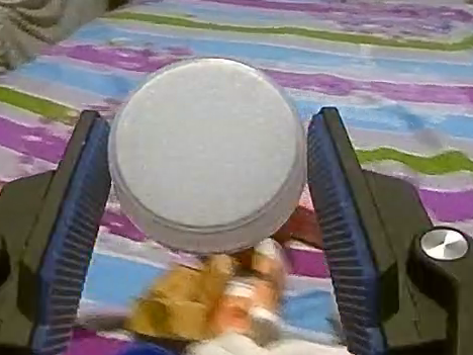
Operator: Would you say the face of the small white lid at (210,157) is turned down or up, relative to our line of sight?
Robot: up
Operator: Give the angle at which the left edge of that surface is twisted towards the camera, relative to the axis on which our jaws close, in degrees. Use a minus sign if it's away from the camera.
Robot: -1
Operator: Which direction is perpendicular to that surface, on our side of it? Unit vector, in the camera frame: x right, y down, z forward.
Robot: x=0.02, y=-0.11, z=-0.99
